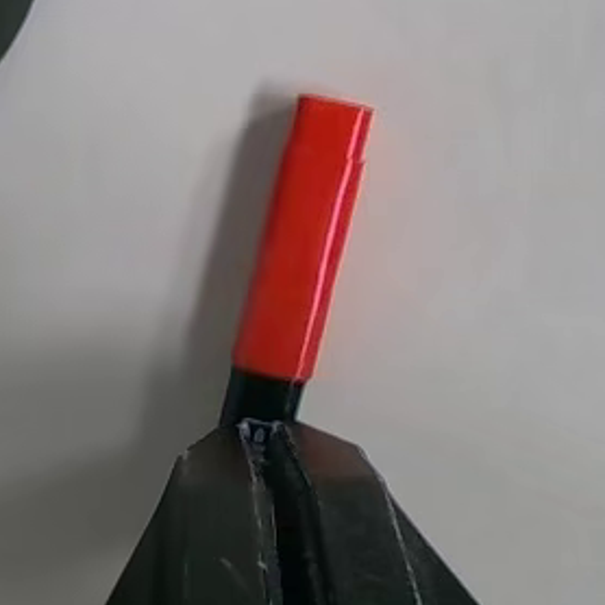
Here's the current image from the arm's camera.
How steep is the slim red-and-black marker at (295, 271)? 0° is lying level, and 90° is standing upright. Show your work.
Ends: upper (335, 100); lower (257, 433)
Axis, lower to upper (right, down, forward): (0.22, -0.97, -0.12)
Up: (0.00, 0.16, -0.99)
Result: 2°.

